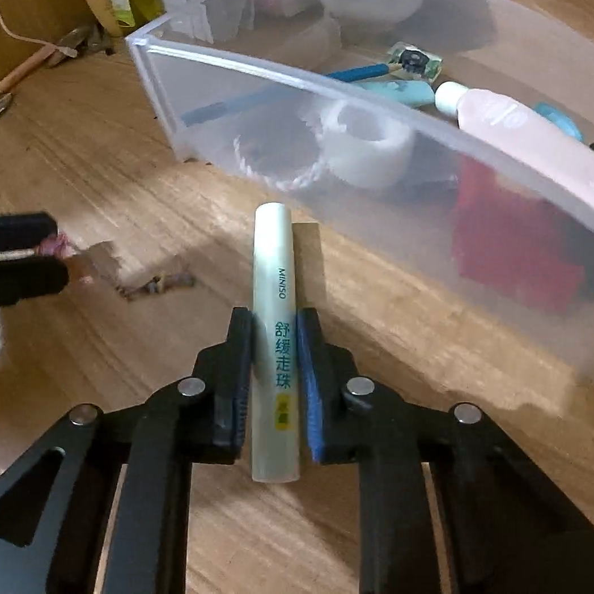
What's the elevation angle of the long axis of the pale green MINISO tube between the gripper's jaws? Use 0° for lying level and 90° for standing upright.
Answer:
0 degrees
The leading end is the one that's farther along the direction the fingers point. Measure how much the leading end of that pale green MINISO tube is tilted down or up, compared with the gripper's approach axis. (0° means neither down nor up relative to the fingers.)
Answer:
Up by 43 degrees
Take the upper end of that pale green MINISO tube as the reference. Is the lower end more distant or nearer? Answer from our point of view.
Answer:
Nearer
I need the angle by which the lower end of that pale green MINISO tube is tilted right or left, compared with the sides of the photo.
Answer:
0 degrees
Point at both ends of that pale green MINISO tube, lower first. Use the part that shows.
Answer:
x=274, y=483 and x=275, y=202
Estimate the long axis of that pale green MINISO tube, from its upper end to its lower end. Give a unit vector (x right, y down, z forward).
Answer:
x=0.03, y=0.93, z=-0.37
